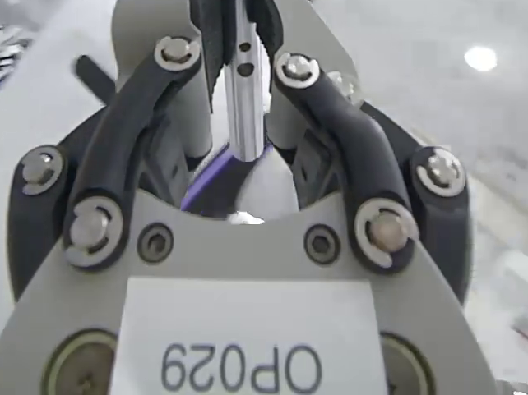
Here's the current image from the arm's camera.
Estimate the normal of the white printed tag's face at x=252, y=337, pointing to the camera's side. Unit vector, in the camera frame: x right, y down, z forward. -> x=0.07, y=-0.37, z=-0.93
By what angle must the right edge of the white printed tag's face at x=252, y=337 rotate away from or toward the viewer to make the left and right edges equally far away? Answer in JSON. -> {"turn": "toward", "degrees": 3}
